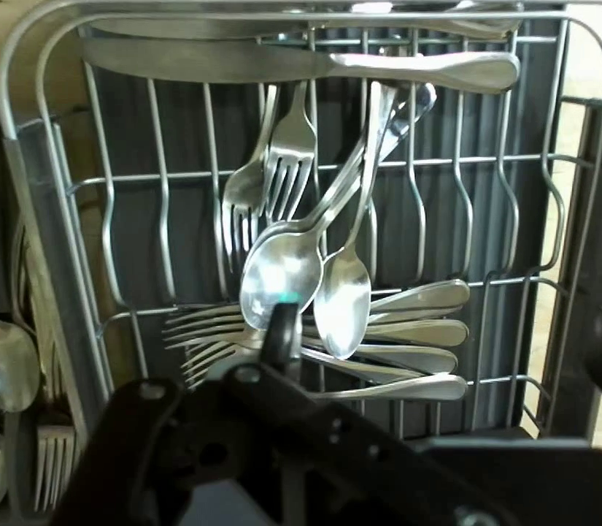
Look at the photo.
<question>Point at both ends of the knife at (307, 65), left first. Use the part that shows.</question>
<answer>(83, 56) and (518, 73)</answer>
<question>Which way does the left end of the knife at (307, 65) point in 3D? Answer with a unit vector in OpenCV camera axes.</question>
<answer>(-0.99, 0.03, -0.11)</answer>
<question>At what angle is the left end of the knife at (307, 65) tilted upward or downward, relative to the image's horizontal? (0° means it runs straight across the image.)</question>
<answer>up by 2°</answer>
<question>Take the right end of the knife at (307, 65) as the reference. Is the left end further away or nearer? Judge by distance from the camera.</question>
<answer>nearer</answer>
